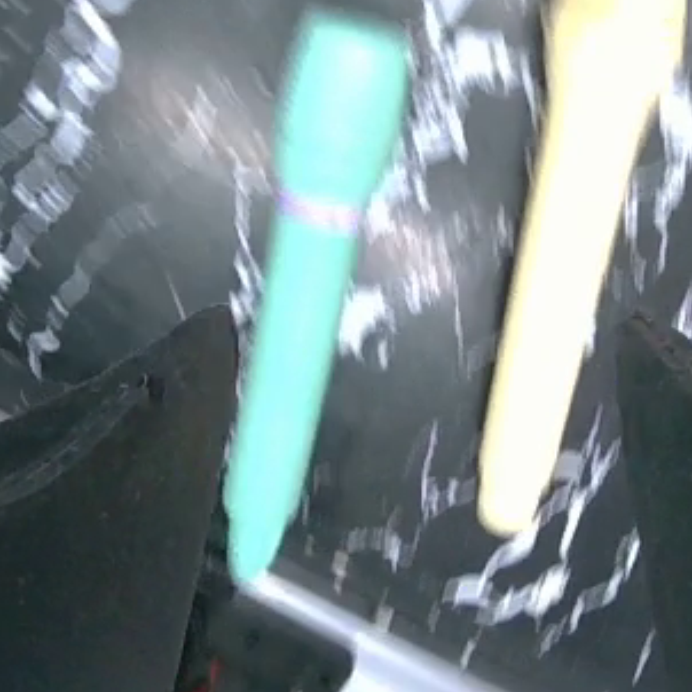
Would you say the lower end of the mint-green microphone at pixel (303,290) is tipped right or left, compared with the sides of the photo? left
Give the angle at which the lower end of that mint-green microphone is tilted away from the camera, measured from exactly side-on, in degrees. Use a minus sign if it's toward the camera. 26
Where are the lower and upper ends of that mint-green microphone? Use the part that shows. (247,582) and (358,16)
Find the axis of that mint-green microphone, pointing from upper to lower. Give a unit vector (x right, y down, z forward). (-0.18, 0.87, 0.45)
